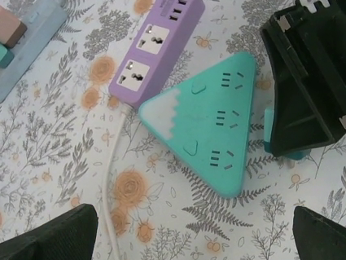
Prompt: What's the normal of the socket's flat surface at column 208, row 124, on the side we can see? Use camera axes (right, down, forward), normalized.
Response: (-0.19, -0.31, -0.93)

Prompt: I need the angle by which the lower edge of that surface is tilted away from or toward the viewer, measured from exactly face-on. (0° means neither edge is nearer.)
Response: toward by 19°

